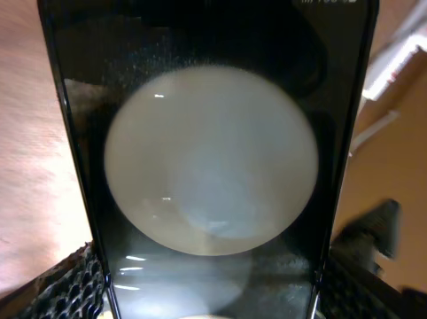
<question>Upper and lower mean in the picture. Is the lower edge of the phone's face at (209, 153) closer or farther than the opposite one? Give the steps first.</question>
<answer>Normal (right, down, forward): (0.05, 0.39, -0.92)
Result: farther</answer>
